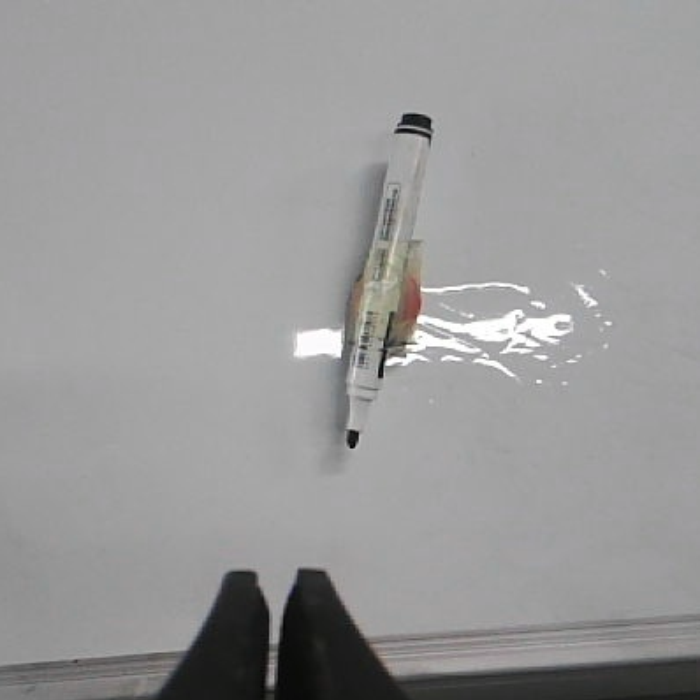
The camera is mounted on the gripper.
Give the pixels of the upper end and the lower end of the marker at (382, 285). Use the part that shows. (416, 114) and (350, 447)
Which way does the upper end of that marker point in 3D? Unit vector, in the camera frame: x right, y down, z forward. x=0.19, y=-0.98, z=0.04
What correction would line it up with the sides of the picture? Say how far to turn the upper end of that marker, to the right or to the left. turn it 11° to the left
